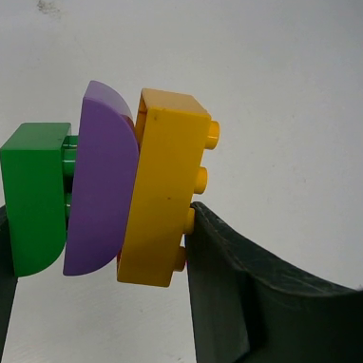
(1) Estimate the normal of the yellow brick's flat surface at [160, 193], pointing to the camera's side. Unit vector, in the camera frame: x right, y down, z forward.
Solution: [0.15, 0.40, -0.90]
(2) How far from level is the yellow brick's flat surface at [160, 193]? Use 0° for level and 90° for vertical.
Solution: 36 degrees
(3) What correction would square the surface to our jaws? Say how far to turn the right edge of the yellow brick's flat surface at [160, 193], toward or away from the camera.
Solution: 0 degrees
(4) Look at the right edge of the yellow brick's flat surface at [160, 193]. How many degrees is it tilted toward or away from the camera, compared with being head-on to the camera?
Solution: Away from the camera by 7 degrees
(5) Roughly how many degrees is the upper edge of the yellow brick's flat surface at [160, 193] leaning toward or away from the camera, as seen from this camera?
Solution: Toward the camera by 25 degrees
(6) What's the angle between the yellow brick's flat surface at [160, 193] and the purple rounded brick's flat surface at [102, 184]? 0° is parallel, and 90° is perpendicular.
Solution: 1 degree
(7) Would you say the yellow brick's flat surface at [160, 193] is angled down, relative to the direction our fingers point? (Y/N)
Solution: N
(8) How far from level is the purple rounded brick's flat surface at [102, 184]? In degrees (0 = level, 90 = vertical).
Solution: 34 degrees
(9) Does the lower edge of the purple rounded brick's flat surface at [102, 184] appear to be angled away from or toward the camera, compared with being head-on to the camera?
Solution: Away from the camera
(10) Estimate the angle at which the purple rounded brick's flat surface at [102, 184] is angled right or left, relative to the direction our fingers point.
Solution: 0 degrees
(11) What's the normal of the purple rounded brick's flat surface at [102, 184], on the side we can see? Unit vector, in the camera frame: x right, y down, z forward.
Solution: [0.17, 0.38, -0.91]
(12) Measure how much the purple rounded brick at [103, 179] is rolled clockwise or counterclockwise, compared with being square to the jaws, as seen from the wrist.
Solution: Clockwise by 7 degrees
